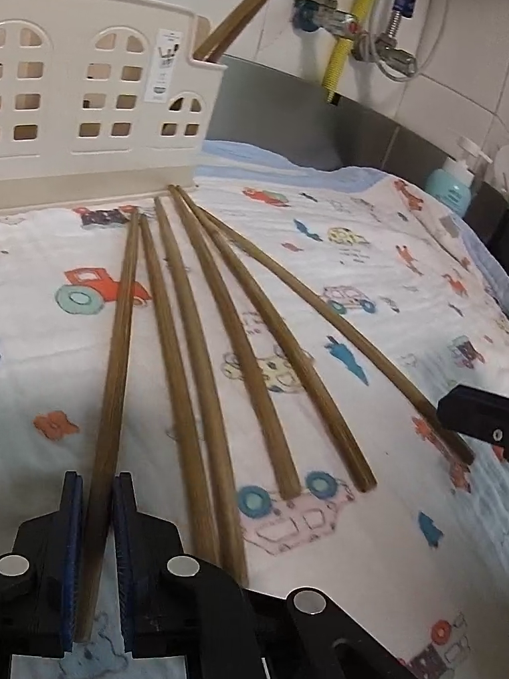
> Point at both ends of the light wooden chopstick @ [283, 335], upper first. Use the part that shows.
[179, 191] and [368, 491]
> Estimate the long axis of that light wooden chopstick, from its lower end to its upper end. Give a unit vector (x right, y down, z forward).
x=-0.43, y=-0.72, z=0.54
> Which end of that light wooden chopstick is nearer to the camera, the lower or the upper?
The lower end
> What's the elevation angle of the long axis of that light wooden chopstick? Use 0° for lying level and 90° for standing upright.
1°
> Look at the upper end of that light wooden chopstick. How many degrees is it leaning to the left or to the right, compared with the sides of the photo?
To the left by 32°
